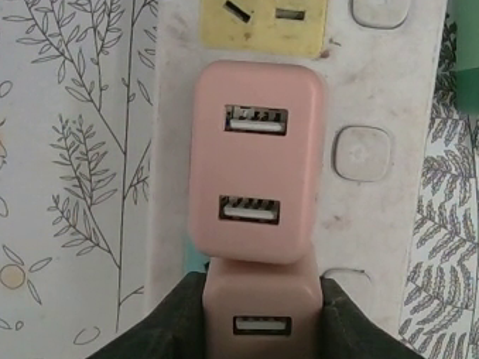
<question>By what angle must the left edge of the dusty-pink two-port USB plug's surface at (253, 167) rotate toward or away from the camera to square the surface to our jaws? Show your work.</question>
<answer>Normal (right, down, forward): x=-0.13, y=0.15, z=-0.98
Line between the fingertips: x=1.00, y=0.00, z=-0.05
Result: turn it toward the camera by 4 deg</answer>
